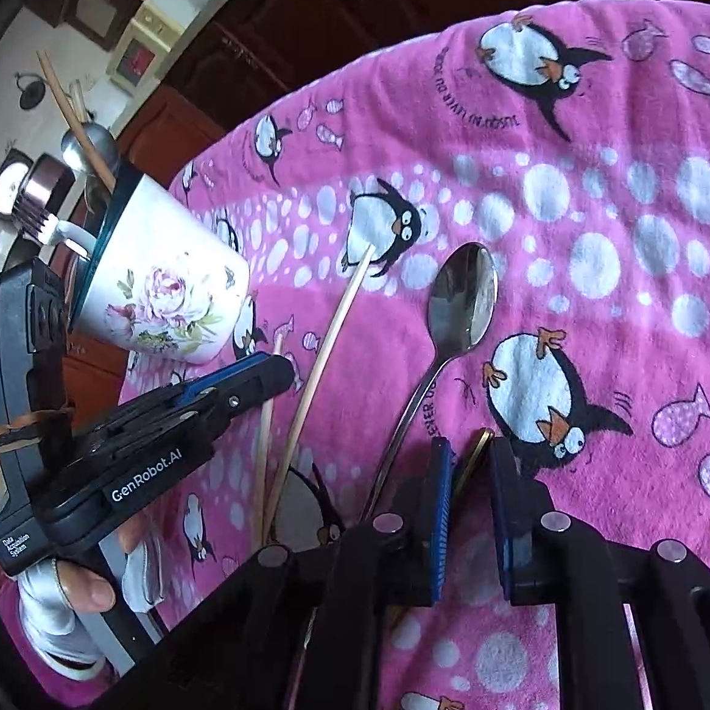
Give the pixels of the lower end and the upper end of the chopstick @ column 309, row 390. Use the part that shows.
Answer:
column 262, row 540 and column 372, row 245
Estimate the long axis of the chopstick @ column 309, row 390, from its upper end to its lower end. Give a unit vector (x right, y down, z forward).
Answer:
x=-0.38, y=0.92, z=-0.04
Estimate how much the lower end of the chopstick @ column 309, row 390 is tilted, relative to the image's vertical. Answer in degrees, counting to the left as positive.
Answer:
20
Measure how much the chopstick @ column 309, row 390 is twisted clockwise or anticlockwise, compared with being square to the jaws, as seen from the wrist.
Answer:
22 degrees clockwise
